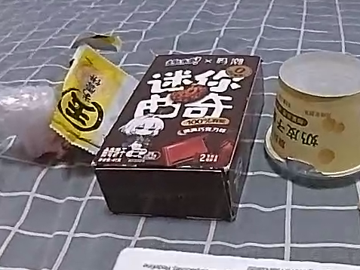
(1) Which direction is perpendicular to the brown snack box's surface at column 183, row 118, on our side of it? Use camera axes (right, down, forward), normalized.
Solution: [-0.15, -0.80, -0.58]
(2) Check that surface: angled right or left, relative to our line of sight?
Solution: left
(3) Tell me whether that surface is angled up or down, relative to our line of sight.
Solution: up
